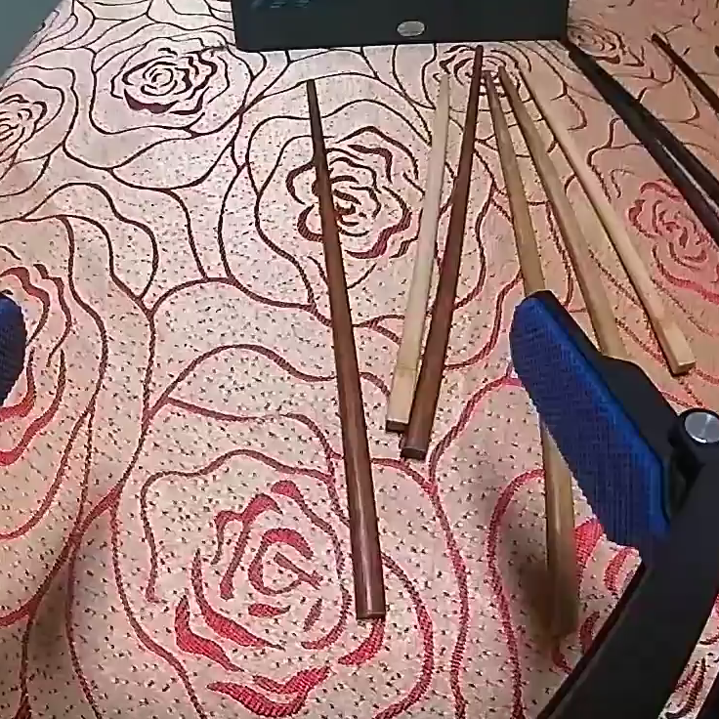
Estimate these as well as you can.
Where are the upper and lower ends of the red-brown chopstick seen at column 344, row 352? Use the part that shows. column 309, row 80 and column 371, row 619
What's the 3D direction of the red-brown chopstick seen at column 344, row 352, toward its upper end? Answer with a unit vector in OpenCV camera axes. x=-0.12, y=-0.81, z=0.57
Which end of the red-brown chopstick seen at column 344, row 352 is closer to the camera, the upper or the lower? The lower end.
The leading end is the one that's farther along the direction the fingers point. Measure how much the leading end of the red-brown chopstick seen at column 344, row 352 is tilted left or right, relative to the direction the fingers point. 0 degrees.
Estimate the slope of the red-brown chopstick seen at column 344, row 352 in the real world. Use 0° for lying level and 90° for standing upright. 1 degree.
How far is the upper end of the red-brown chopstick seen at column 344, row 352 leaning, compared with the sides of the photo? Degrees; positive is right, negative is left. -7
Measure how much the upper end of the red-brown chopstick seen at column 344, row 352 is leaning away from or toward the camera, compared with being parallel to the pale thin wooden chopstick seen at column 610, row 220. 0 degrees.
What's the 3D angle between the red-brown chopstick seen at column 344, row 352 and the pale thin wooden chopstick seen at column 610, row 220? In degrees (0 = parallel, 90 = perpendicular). 3 degrees.
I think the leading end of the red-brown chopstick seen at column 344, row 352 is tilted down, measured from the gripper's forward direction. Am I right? No.
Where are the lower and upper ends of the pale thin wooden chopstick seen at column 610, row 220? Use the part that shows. column 685, row 373 and column 521, row 72
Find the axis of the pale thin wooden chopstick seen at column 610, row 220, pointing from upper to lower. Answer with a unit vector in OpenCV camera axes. x=0.06, y=0.81, z=-0.58
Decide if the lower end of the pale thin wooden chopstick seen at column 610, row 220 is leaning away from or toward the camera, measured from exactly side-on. Toward the camera.
